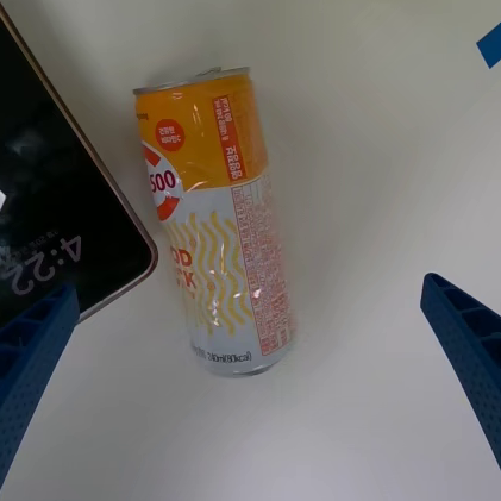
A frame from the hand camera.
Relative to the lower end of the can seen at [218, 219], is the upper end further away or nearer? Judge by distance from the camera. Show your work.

Ends: upper [187, 74]; lower [253, 373]
Axis, lower to upper (right, down, forward): x=-0.20, y=-0.92, z=-0.34
Result: Nearer.

